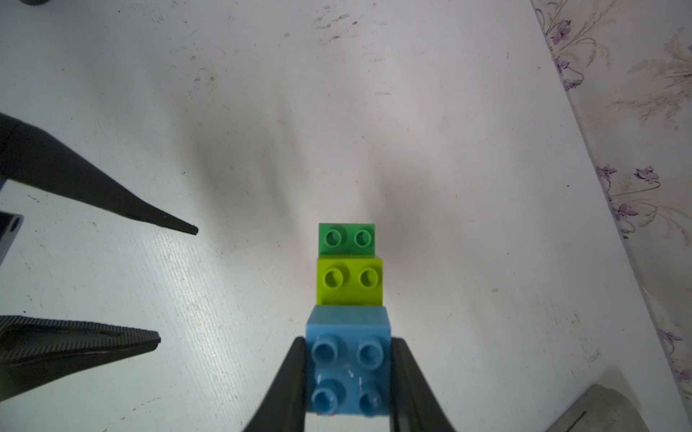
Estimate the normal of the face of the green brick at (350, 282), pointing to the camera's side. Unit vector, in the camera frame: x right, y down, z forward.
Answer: x=0.01, y=0.01, z=-1.00
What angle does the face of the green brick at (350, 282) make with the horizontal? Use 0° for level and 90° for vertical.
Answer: 6 deg
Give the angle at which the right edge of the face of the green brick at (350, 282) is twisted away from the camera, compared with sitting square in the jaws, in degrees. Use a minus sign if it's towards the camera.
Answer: 1
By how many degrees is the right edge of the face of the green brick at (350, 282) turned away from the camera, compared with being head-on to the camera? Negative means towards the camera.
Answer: 1
